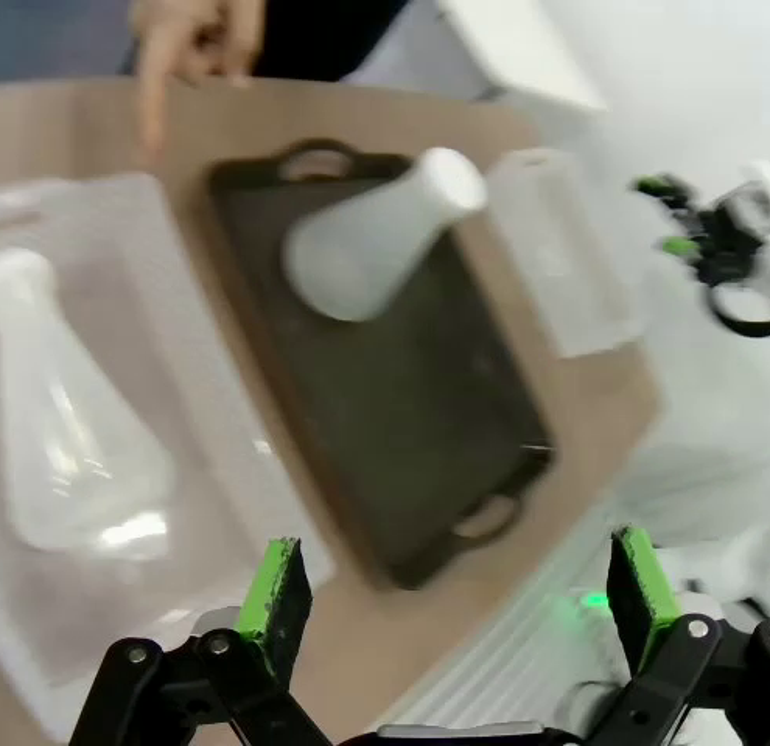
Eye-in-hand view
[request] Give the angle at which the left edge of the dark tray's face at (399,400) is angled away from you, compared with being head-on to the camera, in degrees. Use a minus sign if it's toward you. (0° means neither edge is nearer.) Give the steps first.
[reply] Normal (right, down, forward): x=0.61, y=-0.31, z=-0.73
Result: -41
